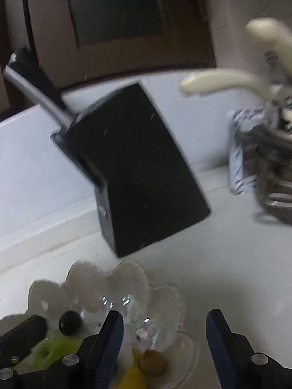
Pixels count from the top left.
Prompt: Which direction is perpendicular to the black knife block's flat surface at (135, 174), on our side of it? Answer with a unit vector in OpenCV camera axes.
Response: (0.41, 0.34, -0.85)

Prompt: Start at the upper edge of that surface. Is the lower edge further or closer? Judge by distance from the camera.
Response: Further.

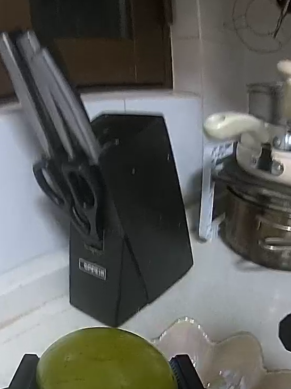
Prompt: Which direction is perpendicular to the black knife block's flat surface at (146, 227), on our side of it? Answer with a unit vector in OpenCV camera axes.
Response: (0.78, 0.21, -0.59)

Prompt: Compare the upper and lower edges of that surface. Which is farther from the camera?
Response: Lower.

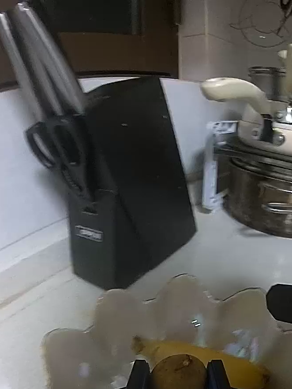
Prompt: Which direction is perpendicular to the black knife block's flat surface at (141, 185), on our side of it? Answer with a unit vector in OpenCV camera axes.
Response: (0.75, 0.19, -0.64)

